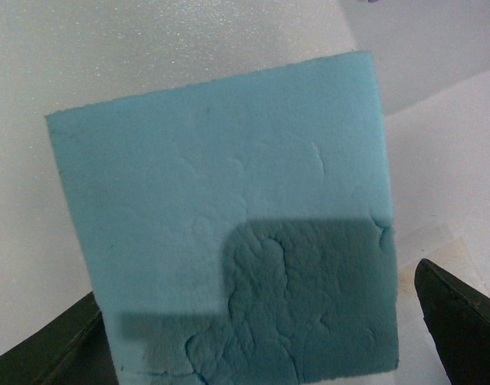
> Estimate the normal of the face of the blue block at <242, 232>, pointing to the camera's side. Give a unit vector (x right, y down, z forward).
x=-0.01, y=0.11, z=-0.99
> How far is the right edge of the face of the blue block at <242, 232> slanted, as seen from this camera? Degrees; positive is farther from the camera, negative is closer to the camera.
-1
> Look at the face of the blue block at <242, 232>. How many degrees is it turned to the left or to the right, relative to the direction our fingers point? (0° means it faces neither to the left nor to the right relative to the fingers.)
1° right
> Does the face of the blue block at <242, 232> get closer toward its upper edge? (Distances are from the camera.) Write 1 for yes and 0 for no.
1
